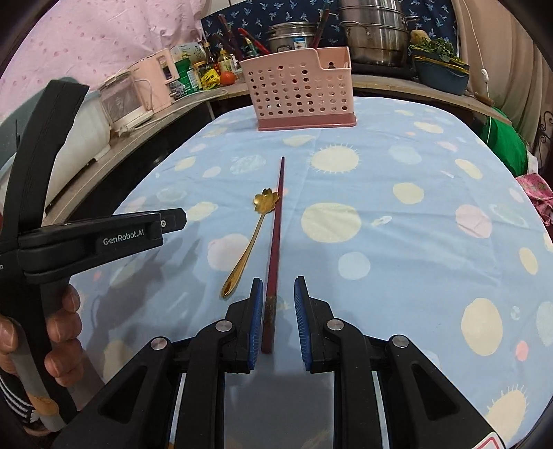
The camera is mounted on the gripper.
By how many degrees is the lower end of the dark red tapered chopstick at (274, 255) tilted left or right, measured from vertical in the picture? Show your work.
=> Ends: lower (266, 353); upper (283, 156)
Result: Left by 5 deg
